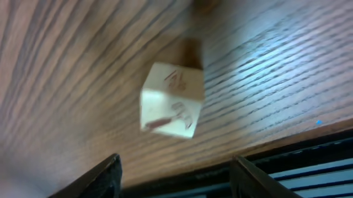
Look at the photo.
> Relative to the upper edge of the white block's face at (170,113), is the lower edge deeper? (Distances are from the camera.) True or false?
True
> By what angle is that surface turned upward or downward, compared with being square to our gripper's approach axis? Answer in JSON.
{"direction": "down", "degrees": 8}
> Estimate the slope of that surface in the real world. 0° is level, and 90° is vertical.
6°
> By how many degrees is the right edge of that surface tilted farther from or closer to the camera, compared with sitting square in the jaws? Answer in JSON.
{"direction": "closer", "degrees": 6}
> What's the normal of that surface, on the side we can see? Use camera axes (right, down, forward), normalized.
[-0.10, 0.54, -0.84]
